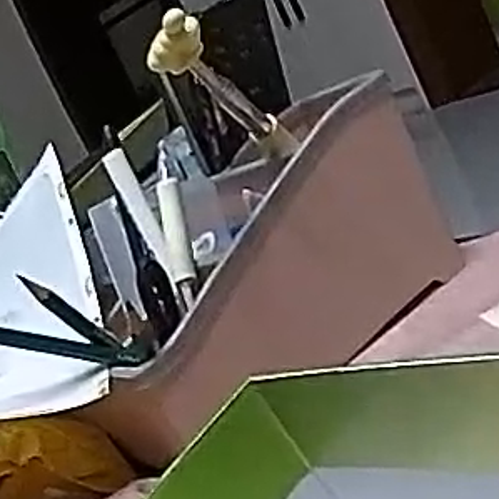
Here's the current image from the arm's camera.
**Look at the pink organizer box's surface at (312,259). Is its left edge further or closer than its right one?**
Closer.

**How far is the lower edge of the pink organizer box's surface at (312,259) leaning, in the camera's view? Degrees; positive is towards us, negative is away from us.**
0

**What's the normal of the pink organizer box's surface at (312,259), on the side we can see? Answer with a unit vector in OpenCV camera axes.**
x=0.50, y=-0.02, z=-0.86

